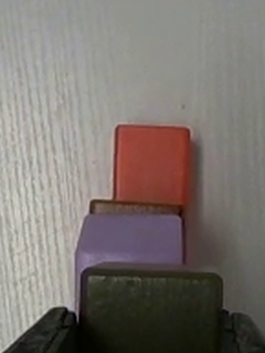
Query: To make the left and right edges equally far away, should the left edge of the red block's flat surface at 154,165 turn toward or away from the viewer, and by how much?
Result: turn it 1 degree toward the viewer
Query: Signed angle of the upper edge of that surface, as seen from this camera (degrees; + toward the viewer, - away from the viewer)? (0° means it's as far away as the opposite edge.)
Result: -6
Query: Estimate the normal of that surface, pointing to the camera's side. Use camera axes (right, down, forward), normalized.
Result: (-0.04, -0.10, -0.99)
